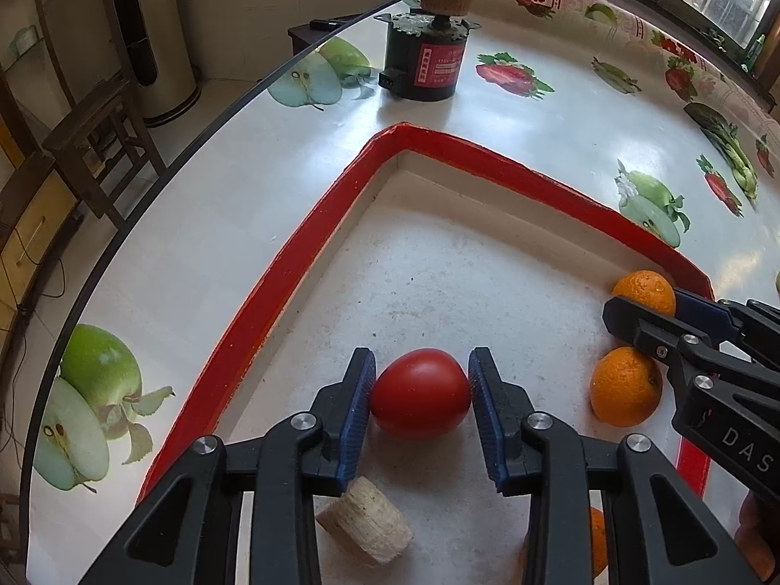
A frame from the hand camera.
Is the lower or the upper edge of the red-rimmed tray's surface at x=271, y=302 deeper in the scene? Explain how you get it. Normal (right, down, forward): [0.88, 0.31, -0.36]
Result: The lower edge
